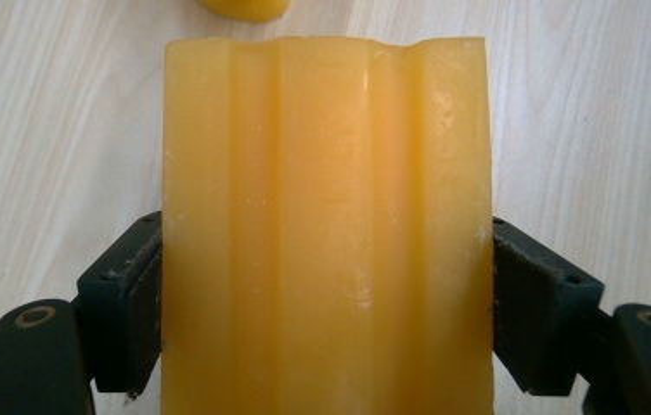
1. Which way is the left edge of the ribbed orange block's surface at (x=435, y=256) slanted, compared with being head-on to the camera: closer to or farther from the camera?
closer
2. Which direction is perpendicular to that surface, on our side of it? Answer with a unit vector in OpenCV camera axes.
(0.09, -0.05, -0.99)
